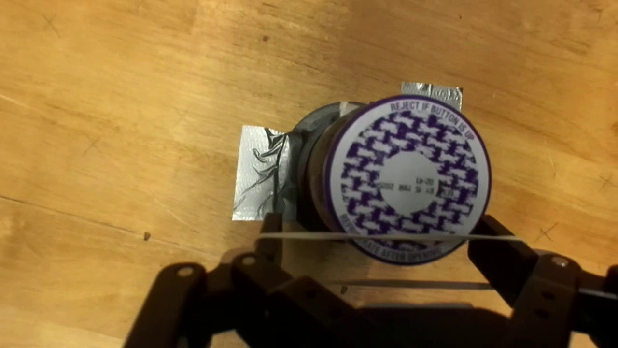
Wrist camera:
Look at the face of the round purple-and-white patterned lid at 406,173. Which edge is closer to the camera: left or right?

left

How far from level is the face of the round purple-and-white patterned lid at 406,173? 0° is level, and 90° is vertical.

1°

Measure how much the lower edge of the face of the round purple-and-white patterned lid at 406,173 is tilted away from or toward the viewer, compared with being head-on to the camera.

3° away

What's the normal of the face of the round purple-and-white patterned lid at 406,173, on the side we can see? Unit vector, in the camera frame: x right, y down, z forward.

[0.07, 0.06, -1.00]

